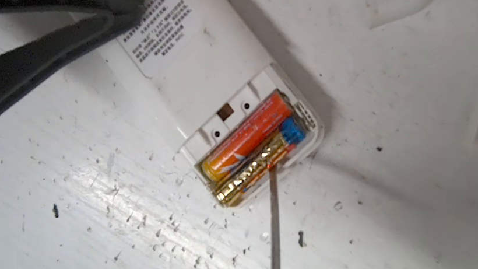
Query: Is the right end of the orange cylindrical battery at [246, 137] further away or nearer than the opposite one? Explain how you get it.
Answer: Ends: right [285, 99]; left [206, 177]
Axis, left to right (right, down, forward): [0.72, -0.67, -0.17]
Result: Nearer
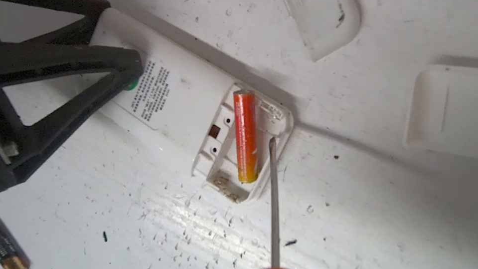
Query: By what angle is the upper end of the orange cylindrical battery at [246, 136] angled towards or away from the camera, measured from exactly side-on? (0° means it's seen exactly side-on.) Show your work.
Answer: Ends: upper [243, 89]; lower [248, 183]
Axis, lower to upper (right, down, forward): [-0.05, -0.97, -0.24]
Result: 14° towards
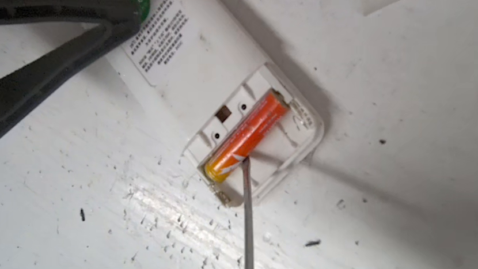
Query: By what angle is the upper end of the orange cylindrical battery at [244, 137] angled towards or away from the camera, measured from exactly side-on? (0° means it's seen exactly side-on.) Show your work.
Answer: Ends: upper [280, 96]; lower [209, 179]
Axis, lower to upper (right, down, forward): [0.64, -0.71, -0.29]
Result: 17° towards
